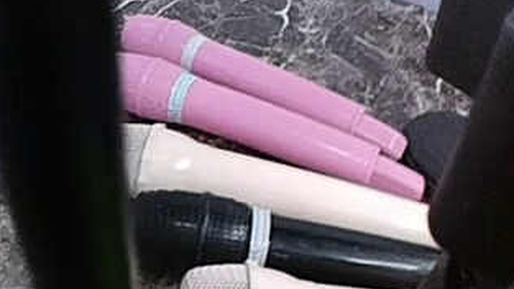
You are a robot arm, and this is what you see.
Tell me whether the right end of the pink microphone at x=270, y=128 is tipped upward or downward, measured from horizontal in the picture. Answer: downward
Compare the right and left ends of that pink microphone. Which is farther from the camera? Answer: the left end
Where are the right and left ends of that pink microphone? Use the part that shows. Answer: x=424, y=188 and x=113, y=79
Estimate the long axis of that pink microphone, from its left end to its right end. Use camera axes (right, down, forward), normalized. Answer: (0.94, 0.32, -0.15)
